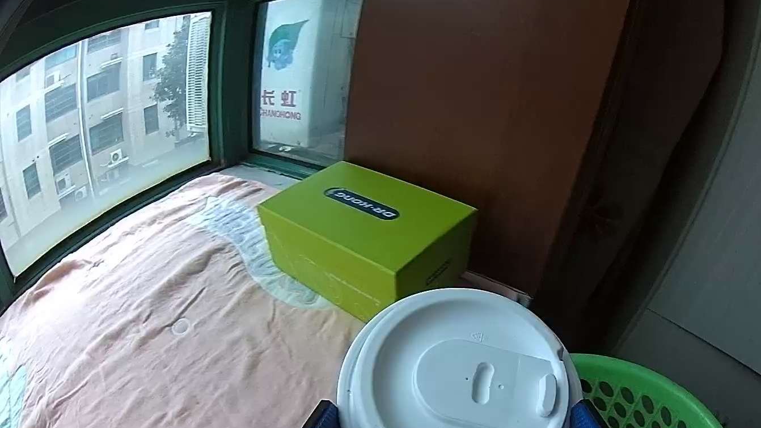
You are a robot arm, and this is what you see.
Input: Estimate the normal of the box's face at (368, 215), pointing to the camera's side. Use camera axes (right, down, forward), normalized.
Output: [-0.04, -0.85, -0.52]
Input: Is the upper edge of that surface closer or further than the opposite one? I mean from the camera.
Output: further
